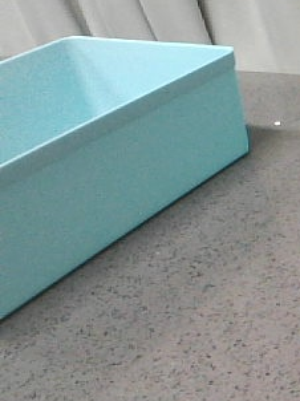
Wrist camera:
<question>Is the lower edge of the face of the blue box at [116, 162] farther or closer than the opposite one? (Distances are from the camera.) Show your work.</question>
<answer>Normal (right, down, forward): [0.68, 0.23, -0.69]
Result: Farther.</answer>
